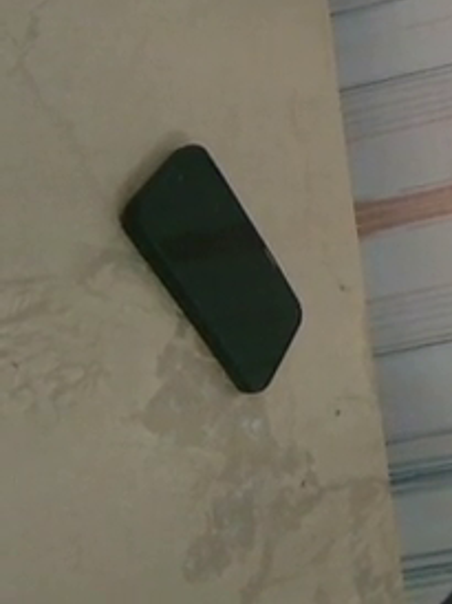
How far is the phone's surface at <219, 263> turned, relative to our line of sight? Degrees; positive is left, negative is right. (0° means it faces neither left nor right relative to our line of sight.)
-53
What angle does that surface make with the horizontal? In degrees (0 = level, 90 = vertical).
1°
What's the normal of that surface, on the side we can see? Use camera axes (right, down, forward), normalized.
[0.79, -0.11, -0.60]
